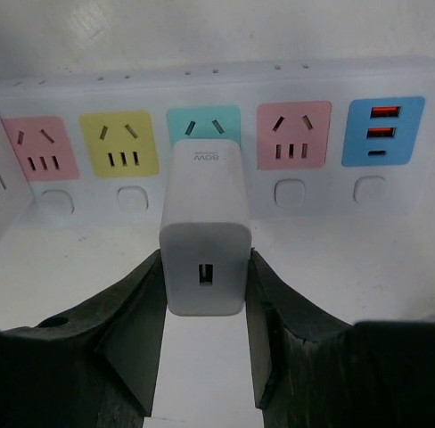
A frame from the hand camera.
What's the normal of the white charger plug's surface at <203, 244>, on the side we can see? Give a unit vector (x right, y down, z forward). [0.03, 0.61, -0.79]
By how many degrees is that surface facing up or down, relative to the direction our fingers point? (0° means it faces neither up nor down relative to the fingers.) 13° up.
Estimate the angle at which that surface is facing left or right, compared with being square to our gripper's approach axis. 3° right.
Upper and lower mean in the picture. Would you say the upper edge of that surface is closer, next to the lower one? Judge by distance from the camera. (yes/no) Yes.
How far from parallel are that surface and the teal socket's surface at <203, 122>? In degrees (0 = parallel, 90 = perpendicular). 4°.
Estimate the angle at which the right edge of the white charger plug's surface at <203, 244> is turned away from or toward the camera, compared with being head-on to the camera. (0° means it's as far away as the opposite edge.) 0°.
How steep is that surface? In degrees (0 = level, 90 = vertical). 4°.
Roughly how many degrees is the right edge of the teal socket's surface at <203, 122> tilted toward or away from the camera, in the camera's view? 4° toward.
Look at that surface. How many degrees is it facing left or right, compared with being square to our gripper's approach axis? 1° left.
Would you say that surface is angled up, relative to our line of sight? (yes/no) No.
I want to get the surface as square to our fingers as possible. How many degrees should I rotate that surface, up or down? Turn it 16° down.
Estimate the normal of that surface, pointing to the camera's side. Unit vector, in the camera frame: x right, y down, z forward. [-0.02, 0.57, -0.82]
